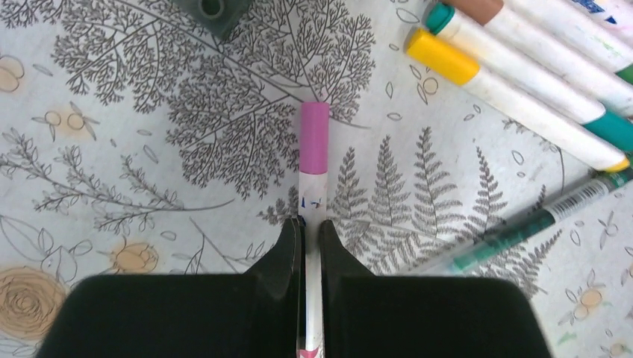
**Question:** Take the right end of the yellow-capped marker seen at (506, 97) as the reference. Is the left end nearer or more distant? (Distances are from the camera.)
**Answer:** nearer

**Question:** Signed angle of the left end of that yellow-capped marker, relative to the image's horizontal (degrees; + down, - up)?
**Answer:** -32

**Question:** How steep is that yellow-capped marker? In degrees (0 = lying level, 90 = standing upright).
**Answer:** 0°

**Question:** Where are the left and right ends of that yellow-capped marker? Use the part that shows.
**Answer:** (410, 38) and (623, 170)

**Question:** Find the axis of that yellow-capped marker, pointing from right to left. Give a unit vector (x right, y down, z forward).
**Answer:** (-0.88, -0.44, -0.17)

